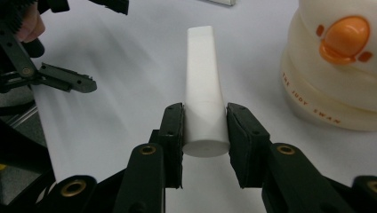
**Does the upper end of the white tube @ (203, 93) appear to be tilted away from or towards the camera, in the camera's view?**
Away from the camera

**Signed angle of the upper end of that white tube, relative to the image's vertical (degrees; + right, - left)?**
-2

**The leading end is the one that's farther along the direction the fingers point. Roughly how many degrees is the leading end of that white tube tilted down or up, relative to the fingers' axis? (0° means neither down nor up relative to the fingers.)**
Up by 37 degrees

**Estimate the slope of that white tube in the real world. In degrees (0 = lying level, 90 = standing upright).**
9 degrees

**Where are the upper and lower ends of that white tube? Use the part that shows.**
(200, 26) and (206, 157)

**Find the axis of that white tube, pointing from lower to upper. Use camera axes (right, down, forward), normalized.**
(0.01, -0.82, 0.57)

